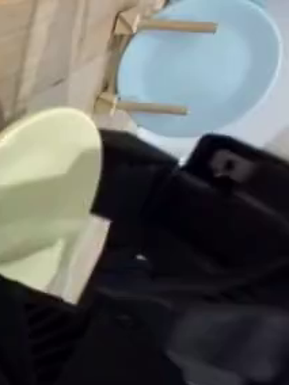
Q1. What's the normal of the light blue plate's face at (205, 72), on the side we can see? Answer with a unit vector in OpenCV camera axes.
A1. (0.00, 0.33, -0.94)

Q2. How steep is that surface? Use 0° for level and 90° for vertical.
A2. 84°.

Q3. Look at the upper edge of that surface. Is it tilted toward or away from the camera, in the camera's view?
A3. Toward.

